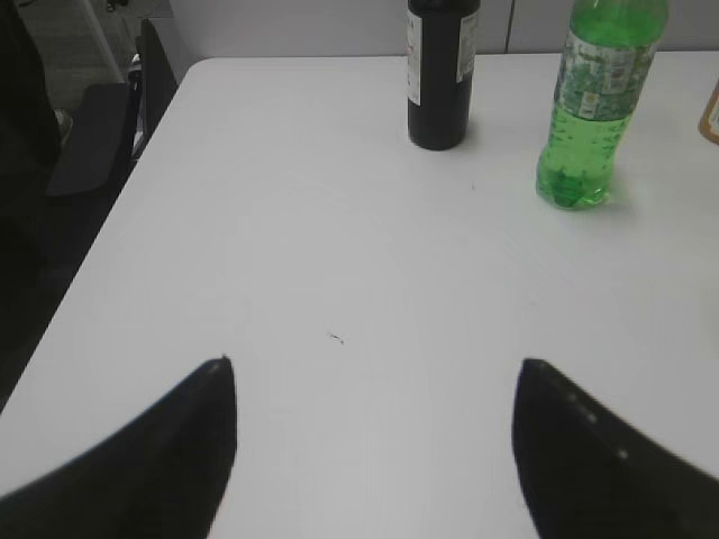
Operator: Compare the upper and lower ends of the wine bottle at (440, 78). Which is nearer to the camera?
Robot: The upper end.
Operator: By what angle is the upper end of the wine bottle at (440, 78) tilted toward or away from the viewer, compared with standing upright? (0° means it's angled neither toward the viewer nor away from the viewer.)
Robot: 0 degrees.
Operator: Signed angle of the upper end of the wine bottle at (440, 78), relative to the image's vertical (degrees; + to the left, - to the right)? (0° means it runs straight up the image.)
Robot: -3
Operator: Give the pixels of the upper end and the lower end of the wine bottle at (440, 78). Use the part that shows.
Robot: (444, 0) and (436, 150)
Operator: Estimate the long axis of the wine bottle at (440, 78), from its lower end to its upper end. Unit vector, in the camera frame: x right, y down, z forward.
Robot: x=-0.06, y=-0.66, z=-0.75
